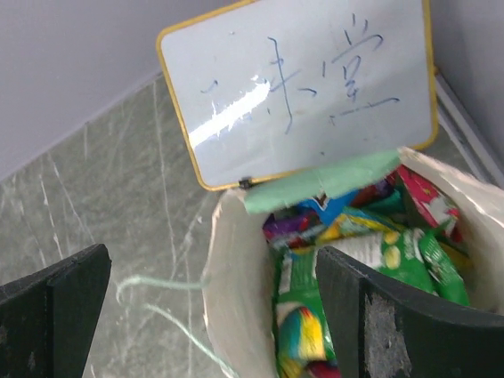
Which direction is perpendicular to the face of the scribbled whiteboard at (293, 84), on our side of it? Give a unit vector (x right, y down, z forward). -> [-0.14, 0.33, -0.93]
